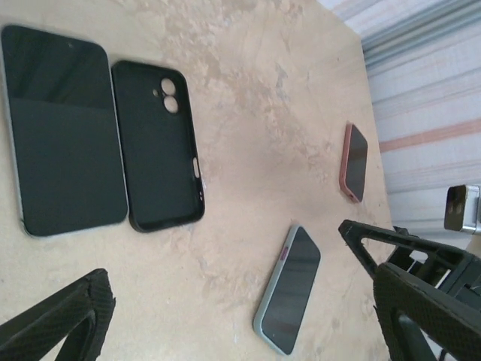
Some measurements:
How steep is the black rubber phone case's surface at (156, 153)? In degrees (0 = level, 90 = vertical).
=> 1 degree
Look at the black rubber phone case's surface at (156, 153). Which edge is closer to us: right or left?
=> the left edge
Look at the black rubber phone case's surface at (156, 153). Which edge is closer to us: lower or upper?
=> the lower edge
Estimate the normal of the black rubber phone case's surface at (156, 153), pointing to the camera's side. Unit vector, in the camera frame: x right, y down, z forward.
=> [0.72, -0.15, -0.68]
